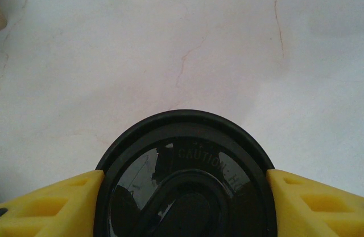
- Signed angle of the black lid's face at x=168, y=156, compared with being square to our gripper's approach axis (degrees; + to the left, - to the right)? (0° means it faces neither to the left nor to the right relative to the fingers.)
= 0
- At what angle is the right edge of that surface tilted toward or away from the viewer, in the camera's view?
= toward by 4°
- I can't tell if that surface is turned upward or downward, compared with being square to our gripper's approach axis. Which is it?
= up
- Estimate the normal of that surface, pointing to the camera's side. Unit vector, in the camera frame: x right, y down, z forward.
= (-0.02, -0.23, -0.97)
